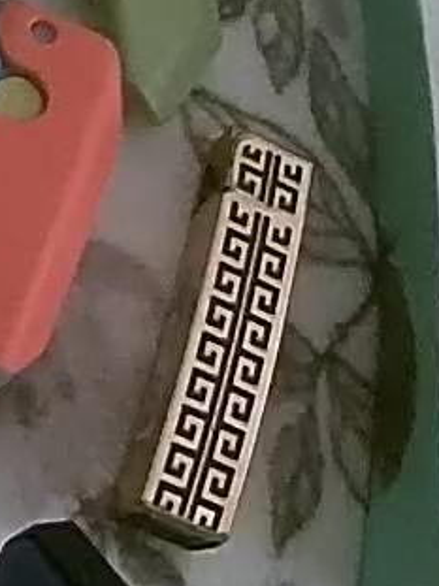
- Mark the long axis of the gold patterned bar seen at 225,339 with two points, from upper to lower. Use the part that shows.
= 263,134 and 171,541
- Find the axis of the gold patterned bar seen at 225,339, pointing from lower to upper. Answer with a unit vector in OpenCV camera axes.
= (0.20, -0.89, 0.42)
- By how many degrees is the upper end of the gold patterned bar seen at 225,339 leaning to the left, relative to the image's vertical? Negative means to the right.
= -13
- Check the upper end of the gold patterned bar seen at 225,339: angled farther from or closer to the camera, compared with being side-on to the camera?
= farther
